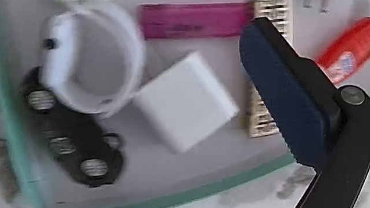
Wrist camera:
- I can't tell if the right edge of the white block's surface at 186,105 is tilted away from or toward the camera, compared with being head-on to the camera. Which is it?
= away
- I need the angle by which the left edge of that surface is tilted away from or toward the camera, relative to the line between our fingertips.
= away by 4°
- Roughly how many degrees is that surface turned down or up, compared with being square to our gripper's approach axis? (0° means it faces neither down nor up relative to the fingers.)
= up by 39°
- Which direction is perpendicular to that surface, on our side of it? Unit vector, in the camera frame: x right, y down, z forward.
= (0.20, 0.12, -0.97)
